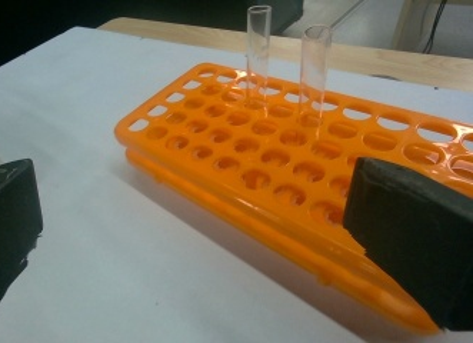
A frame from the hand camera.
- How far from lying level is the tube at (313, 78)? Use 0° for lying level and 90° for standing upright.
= 78 degrees
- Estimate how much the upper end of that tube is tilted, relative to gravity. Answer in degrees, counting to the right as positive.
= -1
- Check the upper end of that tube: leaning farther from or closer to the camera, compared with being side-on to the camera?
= closer to the camera
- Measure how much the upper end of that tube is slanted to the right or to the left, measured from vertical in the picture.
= 6 degrees to the right
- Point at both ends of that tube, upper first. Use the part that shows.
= (318, 25) and (308, 126)
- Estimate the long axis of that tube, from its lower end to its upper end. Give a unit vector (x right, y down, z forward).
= [-0.11, -0.53, -0.84]
